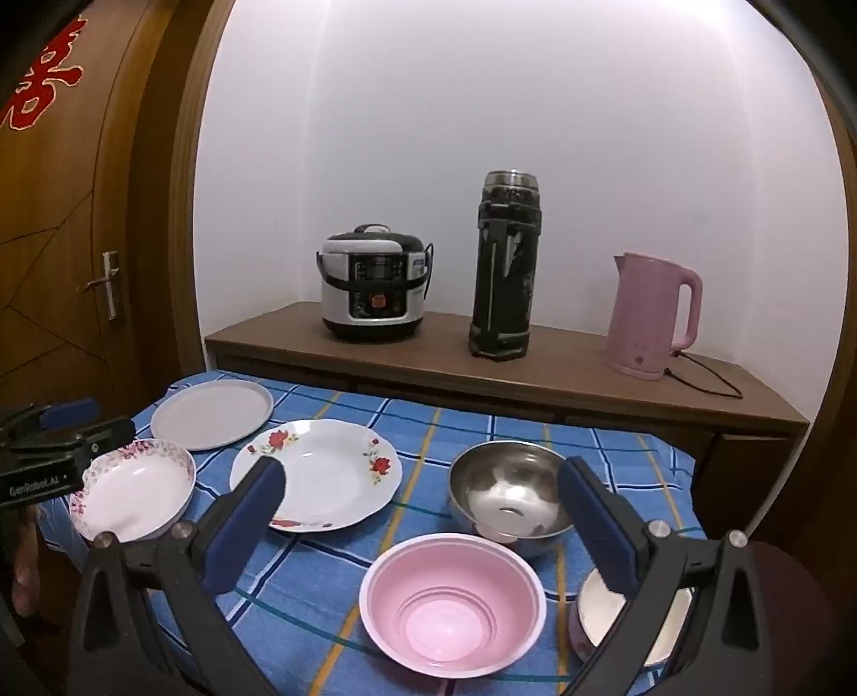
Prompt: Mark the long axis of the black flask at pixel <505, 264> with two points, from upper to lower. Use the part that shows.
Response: <507, 169> and <497, 360>

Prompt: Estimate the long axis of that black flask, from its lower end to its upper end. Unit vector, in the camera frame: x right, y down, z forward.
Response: (0.03, -0.96, -0.28)

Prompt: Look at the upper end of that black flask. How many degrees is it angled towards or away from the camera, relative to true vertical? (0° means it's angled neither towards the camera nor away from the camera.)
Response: away by 1°

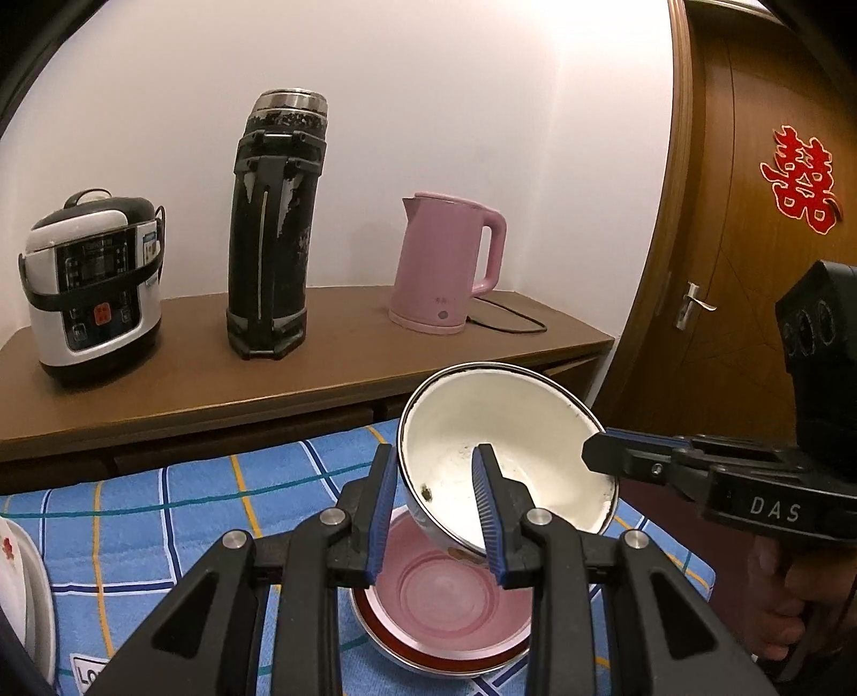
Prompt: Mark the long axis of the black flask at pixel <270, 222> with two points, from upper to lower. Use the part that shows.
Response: <297, 89> and <265, 358>

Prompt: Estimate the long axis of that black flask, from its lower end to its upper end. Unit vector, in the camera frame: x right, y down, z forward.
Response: (0.18, -0.92, -0.36)

